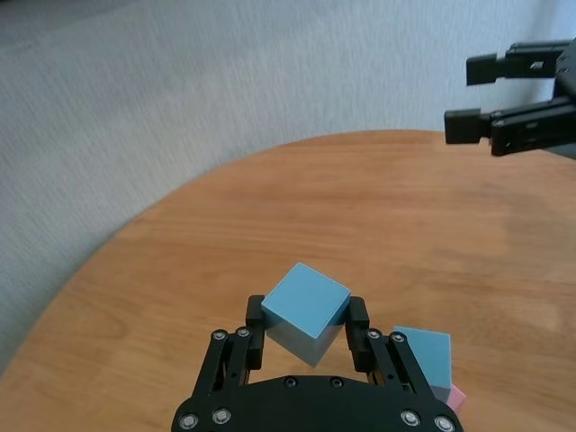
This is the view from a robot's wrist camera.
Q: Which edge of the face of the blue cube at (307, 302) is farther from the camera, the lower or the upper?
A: Upper
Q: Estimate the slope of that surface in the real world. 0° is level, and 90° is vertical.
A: 11°
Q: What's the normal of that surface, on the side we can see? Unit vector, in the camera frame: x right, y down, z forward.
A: [-0.01, -0.73, -0.68]
